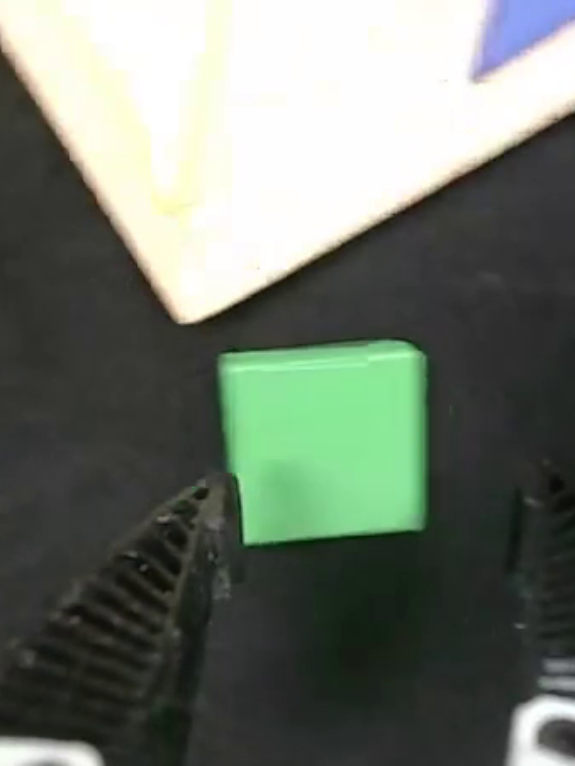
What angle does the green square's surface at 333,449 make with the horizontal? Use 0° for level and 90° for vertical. 4°
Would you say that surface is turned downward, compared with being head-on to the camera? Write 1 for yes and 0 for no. 1
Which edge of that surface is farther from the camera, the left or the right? right
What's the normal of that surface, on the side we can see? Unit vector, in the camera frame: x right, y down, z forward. (0.17, 0.21, -0.96)
